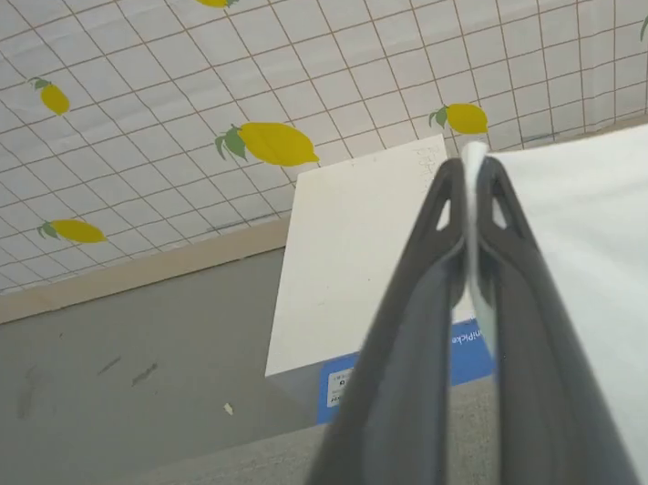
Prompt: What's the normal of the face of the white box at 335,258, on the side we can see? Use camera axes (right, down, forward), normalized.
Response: x=-0.43, y=-0.58, z=-0.69

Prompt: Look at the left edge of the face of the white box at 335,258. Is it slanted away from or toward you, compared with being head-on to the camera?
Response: Away.

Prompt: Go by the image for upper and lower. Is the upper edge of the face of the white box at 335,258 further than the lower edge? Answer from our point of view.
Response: Yes.

